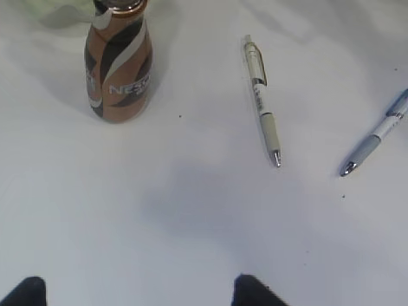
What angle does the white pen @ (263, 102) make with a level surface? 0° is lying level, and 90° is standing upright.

1°

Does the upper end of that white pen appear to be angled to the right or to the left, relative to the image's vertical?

to the left

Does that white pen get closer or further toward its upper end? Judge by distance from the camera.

further

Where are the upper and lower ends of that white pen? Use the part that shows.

(248, 35) and (277, 167)

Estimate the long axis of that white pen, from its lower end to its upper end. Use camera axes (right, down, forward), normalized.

(-0.16, -0.91, 0.38)

